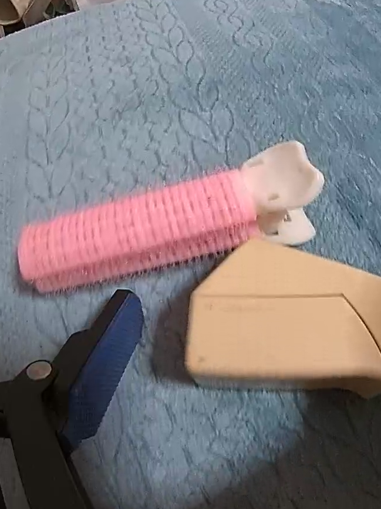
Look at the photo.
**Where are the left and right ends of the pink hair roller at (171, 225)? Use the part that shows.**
(18, 266) and (325, 184)

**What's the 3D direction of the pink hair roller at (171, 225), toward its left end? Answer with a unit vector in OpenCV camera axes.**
(-0.96, 0.27, 0.02)

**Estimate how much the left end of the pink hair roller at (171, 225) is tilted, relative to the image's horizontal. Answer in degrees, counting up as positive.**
-15

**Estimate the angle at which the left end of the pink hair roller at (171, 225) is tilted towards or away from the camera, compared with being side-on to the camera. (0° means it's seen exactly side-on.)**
away by 3°

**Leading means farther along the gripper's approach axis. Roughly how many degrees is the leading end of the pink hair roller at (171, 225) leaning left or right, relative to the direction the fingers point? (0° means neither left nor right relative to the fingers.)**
right by 74°

